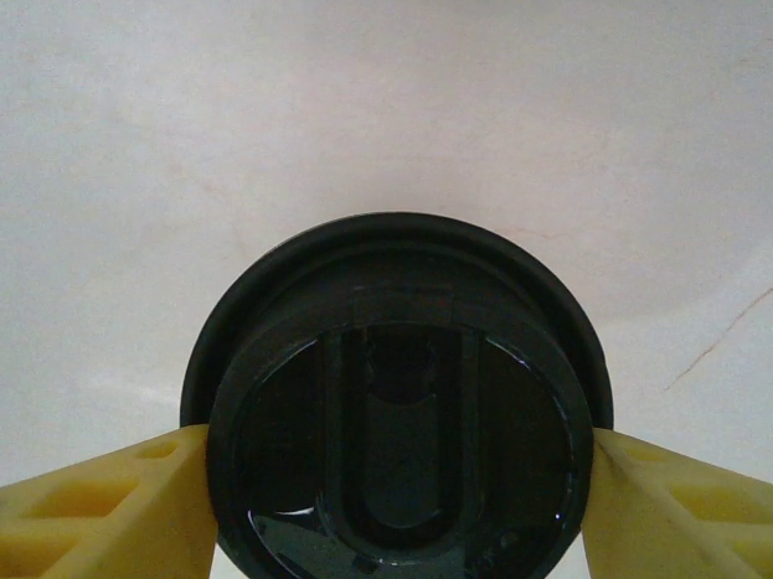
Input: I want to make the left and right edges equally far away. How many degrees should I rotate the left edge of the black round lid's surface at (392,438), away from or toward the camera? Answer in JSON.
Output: {"turn": "none", "degrees": 0}
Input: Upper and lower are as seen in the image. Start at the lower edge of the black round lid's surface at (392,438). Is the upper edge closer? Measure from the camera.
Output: Yes.
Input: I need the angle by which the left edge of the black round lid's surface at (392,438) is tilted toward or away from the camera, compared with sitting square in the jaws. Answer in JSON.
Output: {"direction": "toward", "degrees": 1}
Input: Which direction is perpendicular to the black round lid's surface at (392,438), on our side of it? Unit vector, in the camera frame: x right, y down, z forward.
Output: (-0.01, 0.17, -0.99)
